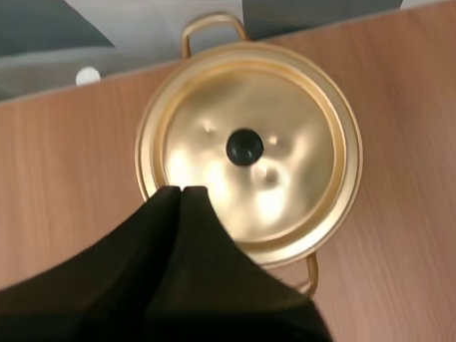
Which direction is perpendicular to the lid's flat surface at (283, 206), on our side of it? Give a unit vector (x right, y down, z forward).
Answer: (-0.07, -0.08, -0.99)
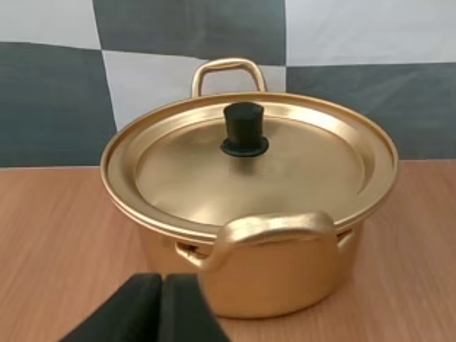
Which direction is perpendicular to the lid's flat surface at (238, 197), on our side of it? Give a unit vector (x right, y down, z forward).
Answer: (-0.03, -0.86, -0.51)
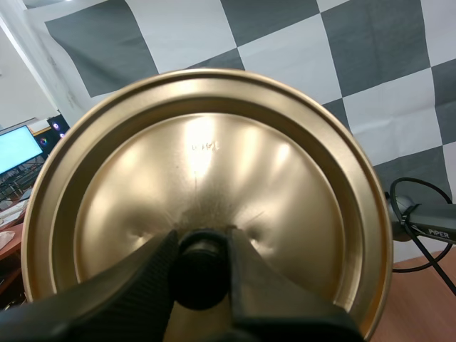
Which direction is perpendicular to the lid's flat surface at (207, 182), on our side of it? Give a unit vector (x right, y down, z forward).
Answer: (0.02, -0.06, -1.00)
